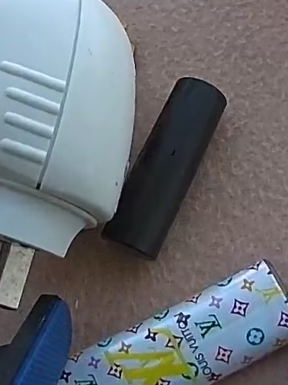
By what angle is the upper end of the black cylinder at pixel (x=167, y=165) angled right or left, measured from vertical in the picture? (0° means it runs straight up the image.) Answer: 25° right.
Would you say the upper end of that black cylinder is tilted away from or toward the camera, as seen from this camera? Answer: Away from the camera.
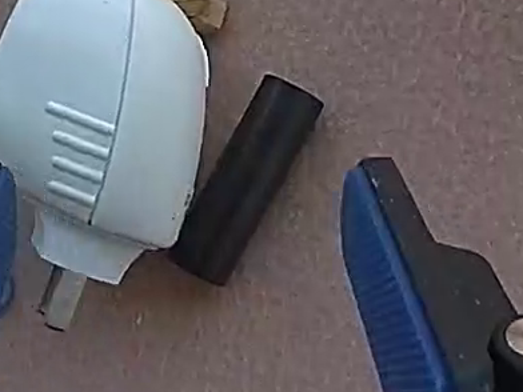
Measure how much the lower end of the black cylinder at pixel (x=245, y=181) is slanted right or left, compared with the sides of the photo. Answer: 28° left.
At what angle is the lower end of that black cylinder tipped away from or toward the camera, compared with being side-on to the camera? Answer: 0°.
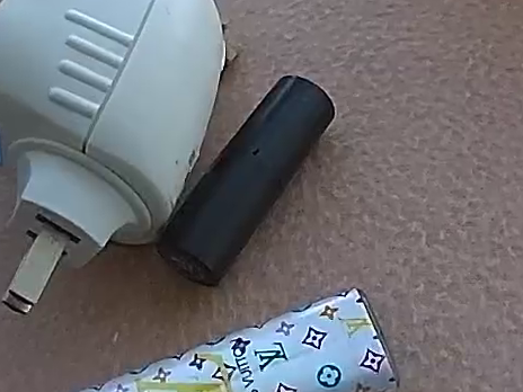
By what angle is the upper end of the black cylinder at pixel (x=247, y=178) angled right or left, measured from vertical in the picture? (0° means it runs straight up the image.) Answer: 36° right.
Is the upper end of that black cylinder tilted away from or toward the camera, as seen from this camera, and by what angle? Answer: 26° away from the camera.
